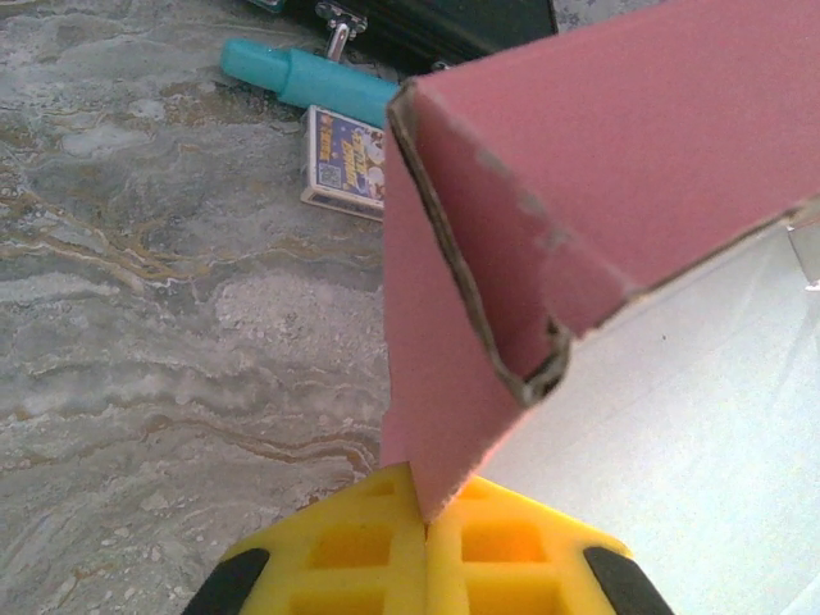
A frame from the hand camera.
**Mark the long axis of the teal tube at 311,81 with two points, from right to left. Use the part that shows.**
392,107 and 222,53

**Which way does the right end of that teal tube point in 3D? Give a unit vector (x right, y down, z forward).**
x=0.88, y=0.09, z=0.47

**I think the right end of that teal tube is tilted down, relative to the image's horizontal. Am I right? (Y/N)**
Y

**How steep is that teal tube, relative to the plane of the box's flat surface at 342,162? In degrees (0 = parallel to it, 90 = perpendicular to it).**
6°

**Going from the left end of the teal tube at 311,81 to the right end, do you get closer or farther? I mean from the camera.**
farther

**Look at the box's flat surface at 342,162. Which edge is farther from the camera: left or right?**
right

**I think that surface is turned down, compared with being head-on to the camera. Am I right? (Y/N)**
N

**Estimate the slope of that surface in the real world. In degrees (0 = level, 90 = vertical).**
1°

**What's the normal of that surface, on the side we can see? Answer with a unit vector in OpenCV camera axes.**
x=0.57, y=-0.28, z=-0.77

